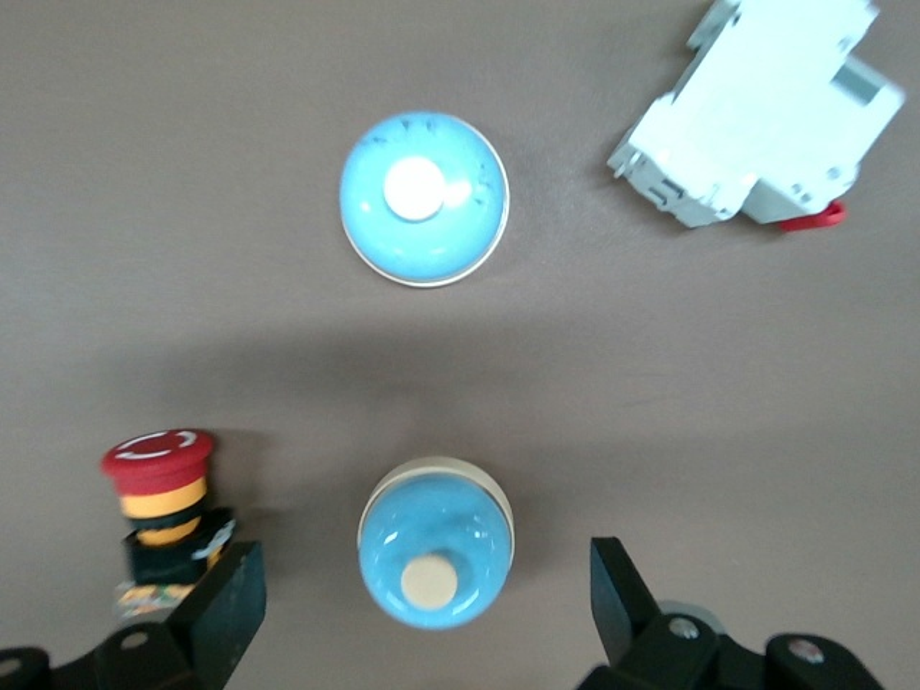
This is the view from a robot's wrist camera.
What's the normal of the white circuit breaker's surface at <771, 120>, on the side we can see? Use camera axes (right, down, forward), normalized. x=-0.06, y=0.12, z=-0.99
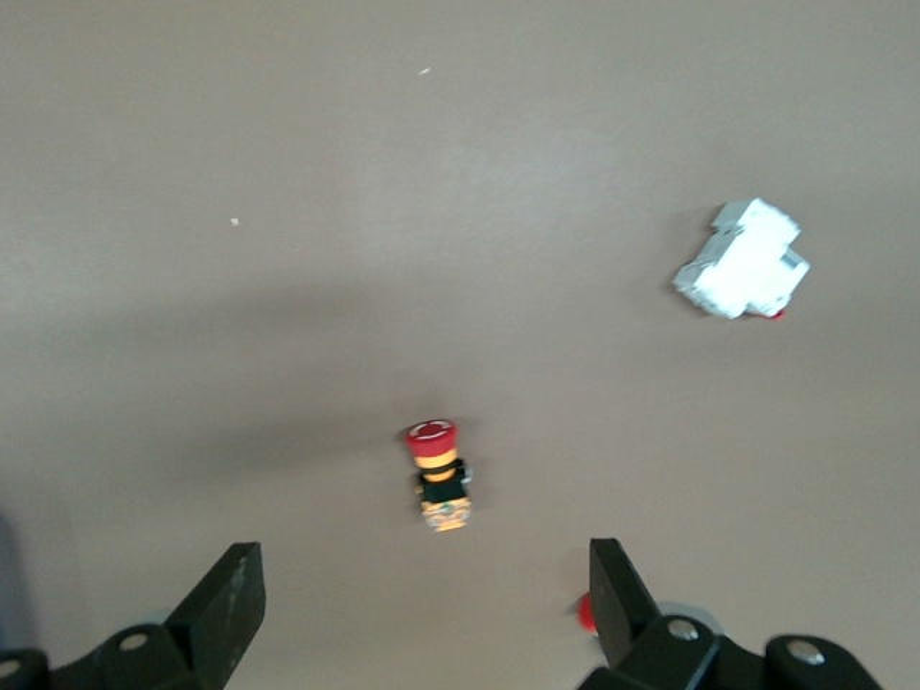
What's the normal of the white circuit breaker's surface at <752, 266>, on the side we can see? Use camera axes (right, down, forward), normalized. x=0.08, y=0.18, z=-0.98
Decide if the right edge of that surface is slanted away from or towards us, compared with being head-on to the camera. Away.
